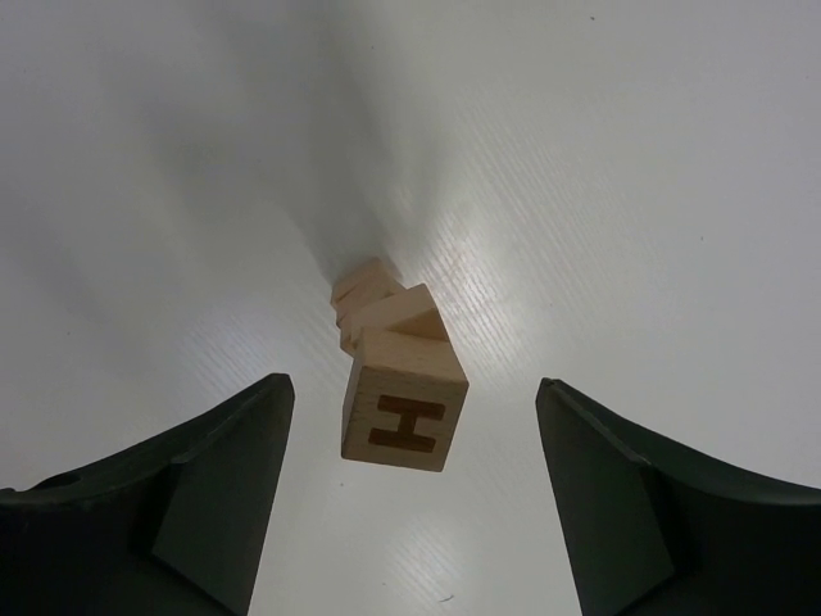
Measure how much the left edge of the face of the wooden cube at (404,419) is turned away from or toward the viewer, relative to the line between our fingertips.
6° toward the viewer.

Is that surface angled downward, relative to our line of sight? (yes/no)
Yes.

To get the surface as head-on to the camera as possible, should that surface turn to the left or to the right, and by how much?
Turn it 6° to the left.

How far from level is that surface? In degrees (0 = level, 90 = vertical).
6°.

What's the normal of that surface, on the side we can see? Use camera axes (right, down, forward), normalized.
x=0.09, y=0.41, z=-0.91

